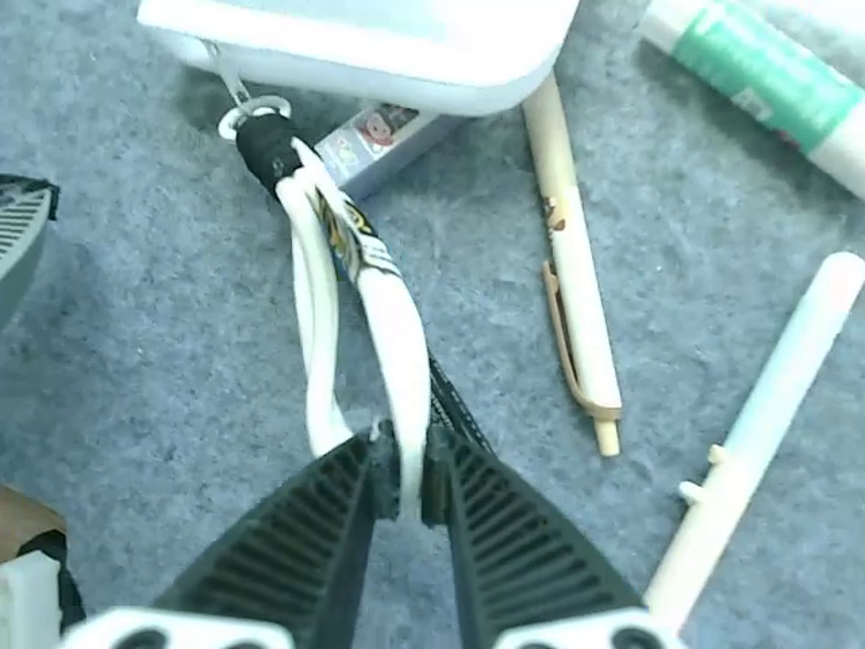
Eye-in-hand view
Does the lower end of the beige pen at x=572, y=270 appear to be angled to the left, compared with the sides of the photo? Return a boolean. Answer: False
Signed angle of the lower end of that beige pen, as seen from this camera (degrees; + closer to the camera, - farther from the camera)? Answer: 6
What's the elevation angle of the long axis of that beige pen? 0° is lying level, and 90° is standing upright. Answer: 2°.
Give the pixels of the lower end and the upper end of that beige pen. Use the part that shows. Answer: x=604, y=457 and x=539, y=77
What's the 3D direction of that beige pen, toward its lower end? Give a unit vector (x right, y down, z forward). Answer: x=0.16, y=0.99, z=-0.05
